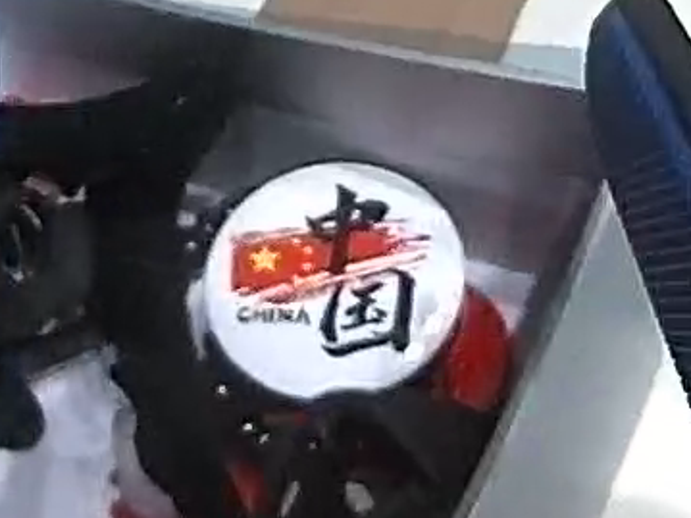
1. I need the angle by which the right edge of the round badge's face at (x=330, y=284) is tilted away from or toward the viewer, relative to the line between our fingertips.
12° toward.
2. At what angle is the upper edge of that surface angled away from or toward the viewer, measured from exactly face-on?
20° away.
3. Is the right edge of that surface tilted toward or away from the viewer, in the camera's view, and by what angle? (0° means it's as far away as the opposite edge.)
11° toward.
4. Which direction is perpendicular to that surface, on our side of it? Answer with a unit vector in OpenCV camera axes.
(-0.16, -0.36, -0.92)
